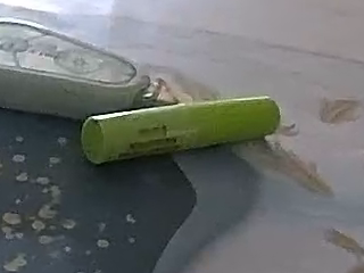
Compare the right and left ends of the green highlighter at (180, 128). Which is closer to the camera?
left
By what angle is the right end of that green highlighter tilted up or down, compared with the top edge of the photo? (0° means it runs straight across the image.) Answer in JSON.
{"direction": "up", "degrees": 8}
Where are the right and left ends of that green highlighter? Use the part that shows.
(281, 115) and (80, 144)
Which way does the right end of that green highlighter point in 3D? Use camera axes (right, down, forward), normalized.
[0.81, -0.12, 0.57]
